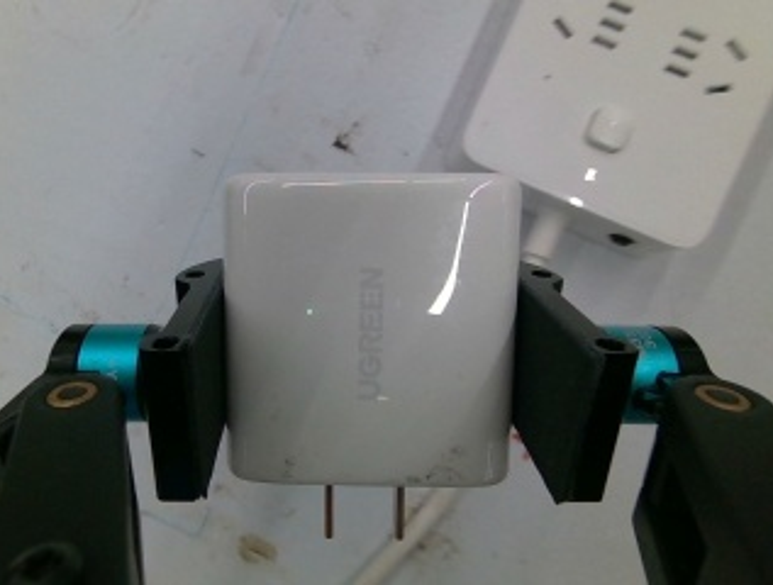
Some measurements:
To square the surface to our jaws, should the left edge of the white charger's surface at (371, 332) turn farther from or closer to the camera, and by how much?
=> Turn it 4 degrees closer to the camera
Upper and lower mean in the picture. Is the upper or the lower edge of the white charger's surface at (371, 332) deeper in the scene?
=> The lower edge
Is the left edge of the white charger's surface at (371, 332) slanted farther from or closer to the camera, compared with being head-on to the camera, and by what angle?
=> 2 degrees closer to the camera
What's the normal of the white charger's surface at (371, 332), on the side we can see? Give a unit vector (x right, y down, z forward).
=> (0.07, 0.09, -0.99)
